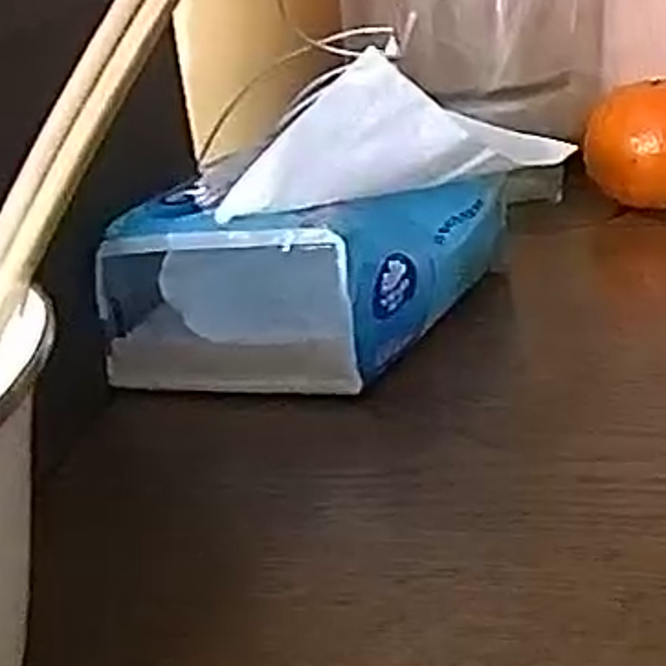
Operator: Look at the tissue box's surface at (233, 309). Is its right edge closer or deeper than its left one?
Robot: closer
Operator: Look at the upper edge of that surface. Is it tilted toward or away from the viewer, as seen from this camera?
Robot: toward
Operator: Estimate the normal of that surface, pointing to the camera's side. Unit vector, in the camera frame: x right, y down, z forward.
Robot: [-0.45, 0.34, -0.82]
